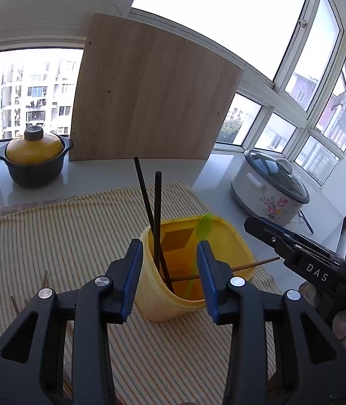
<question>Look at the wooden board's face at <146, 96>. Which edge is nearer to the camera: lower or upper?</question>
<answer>upper</answer>
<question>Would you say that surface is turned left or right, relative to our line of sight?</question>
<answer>right</answer>
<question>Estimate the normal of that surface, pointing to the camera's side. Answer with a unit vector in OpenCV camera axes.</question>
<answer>(0.51, 0.64, -0.57)</answer>
